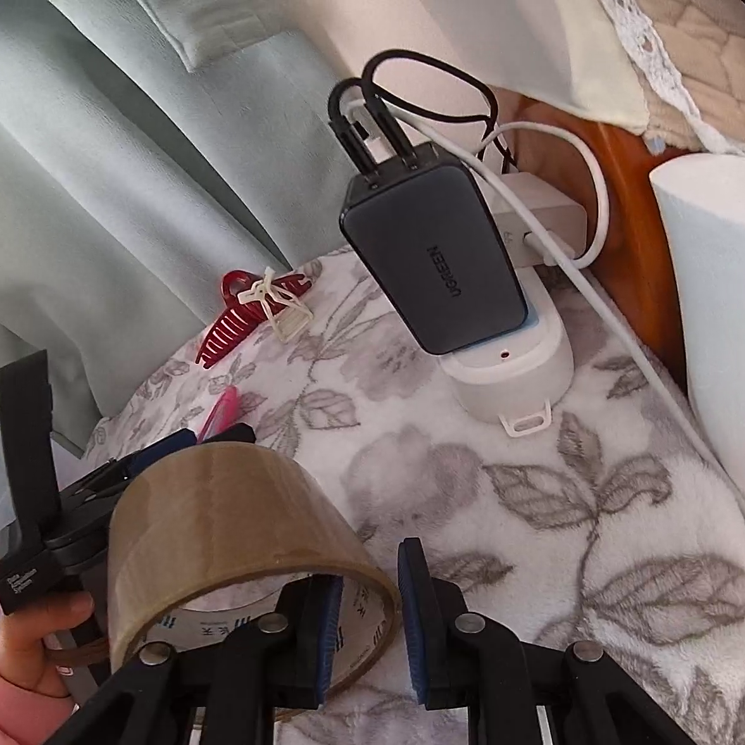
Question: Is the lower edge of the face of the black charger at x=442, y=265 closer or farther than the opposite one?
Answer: Farther.

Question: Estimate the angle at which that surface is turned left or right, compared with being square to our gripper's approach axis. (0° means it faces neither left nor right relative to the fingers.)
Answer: 3 degrees left.

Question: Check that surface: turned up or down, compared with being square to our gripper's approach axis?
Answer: Down.

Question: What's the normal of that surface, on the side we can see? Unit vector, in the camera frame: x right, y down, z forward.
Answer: [-0.02, 0.70, -0.72]

